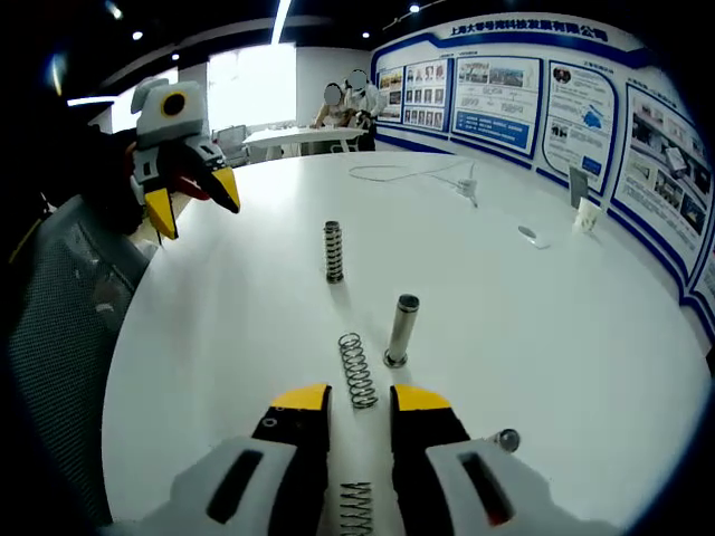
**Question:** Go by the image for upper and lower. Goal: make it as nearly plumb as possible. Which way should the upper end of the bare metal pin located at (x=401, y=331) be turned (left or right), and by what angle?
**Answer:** turn it right by 1°

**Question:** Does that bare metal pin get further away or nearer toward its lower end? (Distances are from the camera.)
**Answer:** further away

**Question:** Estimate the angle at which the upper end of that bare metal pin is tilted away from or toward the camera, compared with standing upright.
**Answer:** toward the camera by 1°

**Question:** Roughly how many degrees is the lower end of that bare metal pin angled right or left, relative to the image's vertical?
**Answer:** left by 13°

